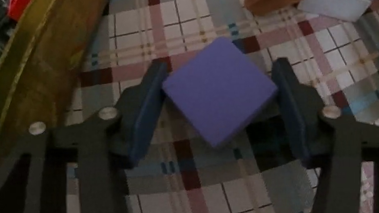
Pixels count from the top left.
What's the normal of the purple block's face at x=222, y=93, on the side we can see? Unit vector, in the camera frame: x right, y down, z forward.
(-0.14, -0.24, -0.96)
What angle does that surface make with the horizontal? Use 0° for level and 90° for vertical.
2°
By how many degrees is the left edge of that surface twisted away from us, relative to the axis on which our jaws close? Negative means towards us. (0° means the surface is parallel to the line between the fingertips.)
3
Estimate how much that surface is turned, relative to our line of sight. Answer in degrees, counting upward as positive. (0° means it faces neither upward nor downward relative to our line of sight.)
17
